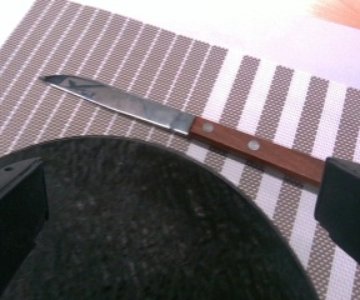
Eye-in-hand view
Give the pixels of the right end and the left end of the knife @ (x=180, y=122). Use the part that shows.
(x=324, y=174) and (x=43, y=73)
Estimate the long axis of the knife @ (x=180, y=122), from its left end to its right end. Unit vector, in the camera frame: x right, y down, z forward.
(0.91, 0.36, -0.19)
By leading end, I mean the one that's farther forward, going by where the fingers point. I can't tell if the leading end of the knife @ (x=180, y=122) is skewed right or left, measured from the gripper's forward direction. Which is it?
Left
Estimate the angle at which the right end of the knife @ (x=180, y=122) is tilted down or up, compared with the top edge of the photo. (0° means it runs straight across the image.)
20 degrees down
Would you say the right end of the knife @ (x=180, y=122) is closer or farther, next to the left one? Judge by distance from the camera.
Closer
